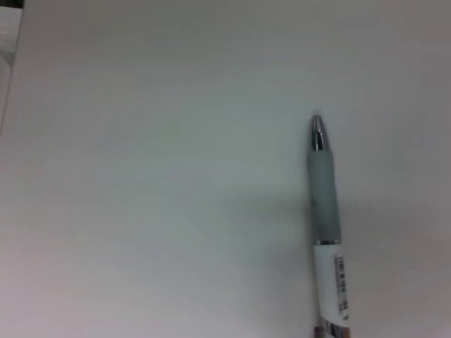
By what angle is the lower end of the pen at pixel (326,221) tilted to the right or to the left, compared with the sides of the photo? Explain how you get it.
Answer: Ends: lower (335,337); upper (317,114)
Result: 5 degrees right
